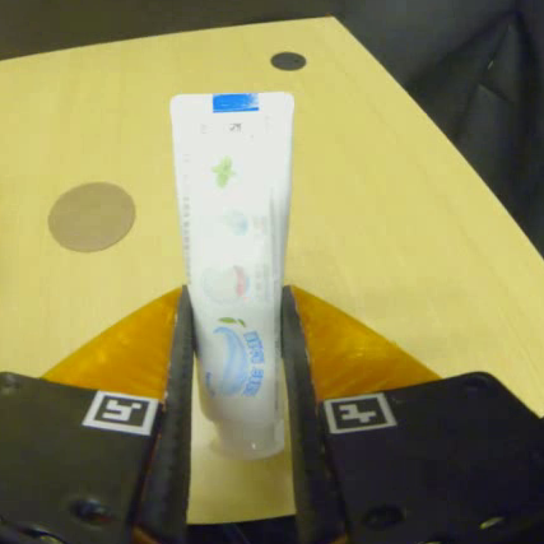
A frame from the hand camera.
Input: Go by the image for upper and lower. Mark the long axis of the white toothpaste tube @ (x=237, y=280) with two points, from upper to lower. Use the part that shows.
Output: (x=233, y=93) and (x=244, y=460)
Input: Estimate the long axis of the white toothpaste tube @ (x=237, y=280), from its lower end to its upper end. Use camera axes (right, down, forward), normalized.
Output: x=-0.01, y=-0.92, z=-0.40
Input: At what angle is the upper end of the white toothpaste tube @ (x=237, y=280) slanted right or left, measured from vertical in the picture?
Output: 2 deg left
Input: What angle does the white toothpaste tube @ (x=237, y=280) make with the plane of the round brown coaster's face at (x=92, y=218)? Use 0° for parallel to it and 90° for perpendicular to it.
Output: 49 deg
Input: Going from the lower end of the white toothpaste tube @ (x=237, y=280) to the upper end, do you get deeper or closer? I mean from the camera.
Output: closer
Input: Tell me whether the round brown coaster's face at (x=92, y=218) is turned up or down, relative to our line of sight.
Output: up
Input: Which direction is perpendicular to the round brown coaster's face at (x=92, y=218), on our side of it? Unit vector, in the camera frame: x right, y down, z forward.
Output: x=0.03, y=-0.44, z=-0.90
